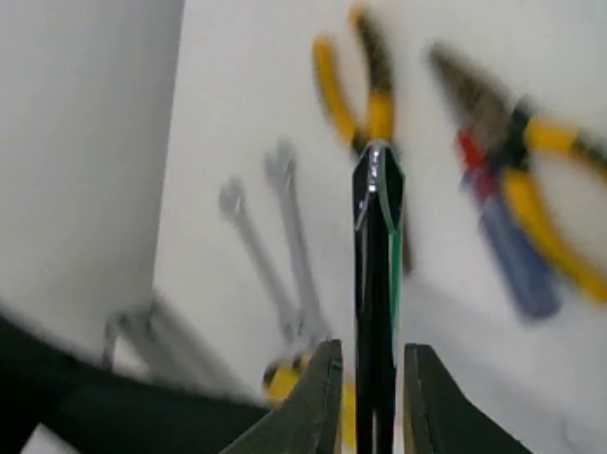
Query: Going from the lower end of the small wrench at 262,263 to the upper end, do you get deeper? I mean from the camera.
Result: yes
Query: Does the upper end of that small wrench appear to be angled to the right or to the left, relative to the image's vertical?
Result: left
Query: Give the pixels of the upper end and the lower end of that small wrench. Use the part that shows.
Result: 222,183 and 302,341
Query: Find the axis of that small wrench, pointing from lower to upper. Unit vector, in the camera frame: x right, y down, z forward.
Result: (-0.41, -0.74, 0.53)
